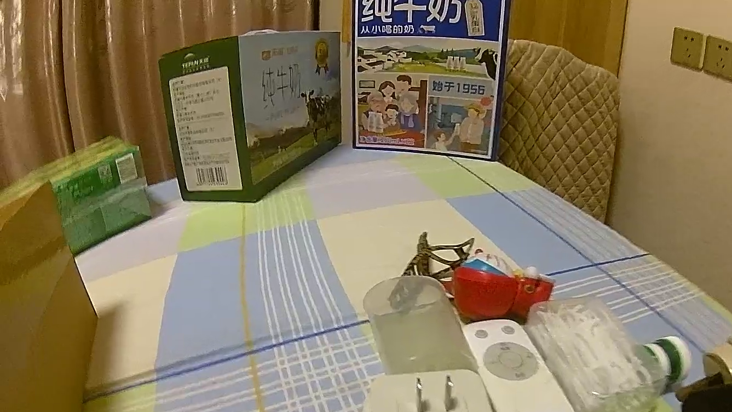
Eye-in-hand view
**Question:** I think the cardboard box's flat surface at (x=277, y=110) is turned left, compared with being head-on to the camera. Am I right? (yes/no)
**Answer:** no

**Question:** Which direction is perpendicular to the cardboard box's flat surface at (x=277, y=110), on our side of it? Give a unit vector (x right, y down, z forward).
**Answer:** (0.94, 0.09, -0.32)

